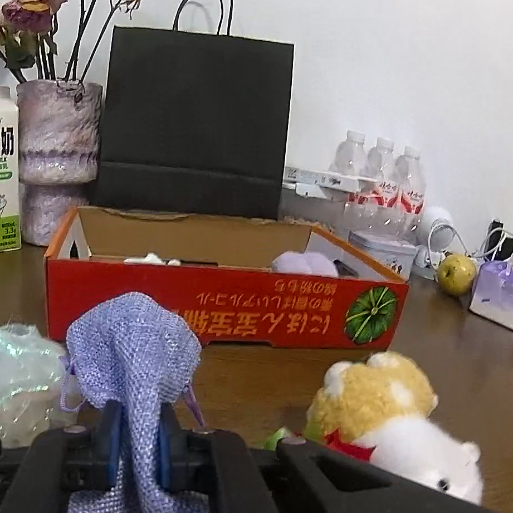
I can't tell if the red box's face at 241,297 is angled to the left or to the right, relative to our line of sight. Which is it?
Right
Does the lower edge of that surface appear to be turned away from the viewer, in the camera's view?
Yes
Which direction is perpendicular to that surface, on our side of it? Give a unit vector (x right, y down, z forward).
[0.30, 0.34, -0.89]
